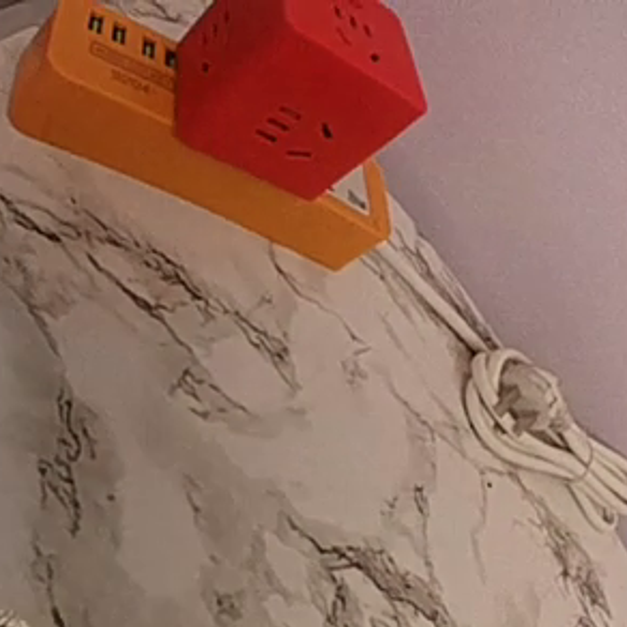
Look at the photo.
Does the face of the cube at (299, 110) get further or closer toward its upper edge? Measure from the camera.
Closer

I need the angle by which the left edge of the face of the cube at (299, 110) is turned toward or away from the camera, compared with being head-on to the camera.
Toward by 4°

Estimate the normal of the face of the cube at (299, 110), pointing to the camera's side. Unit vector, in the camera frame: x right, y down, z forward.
x=0.04, y=0.86, z=-0.51

